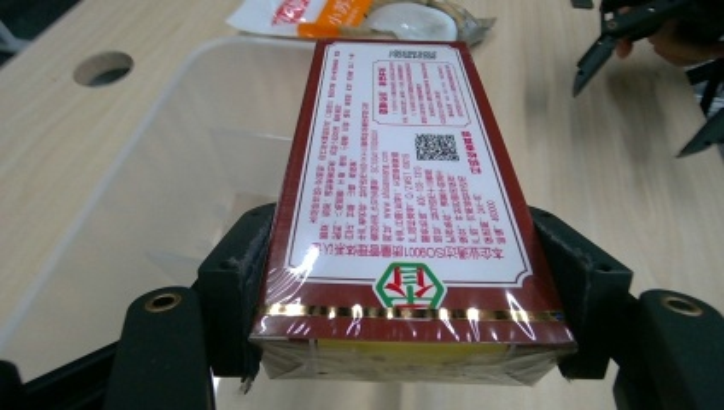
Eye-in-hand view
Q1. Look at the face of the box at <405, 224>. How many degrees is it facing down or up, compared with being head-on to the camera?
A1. up by 37°

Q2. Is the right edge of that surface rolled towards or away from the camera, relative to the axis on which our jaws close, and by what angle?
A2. away by 1°

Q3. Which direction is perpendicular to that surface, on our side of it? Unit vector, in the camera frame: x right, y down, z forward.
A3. [0.02, -0.64, -0.77]

